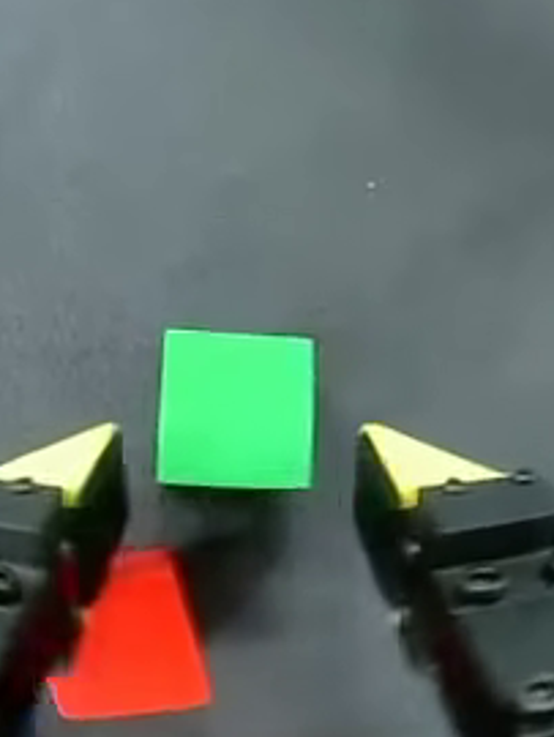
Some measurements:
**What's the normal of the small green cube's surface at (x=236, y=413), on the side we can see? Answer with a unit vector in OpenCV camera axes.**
[0.16, -0.16, -0.97]

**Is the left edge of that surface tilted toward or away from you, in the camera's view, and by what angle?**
toward me by 5°

